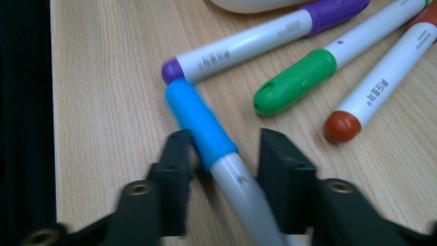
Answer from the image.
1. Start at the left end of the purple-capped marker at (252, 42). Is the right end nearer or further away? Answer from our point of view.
Further away
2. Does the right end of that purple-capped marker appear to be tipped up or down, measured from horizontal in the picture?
Up
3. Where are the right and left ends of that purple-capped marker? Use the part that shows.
(368, 0) and (162, 75)
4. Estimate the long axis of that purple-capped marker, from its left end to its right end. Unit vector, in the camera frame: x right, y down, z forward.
[0.91, -0.37, 0.20]
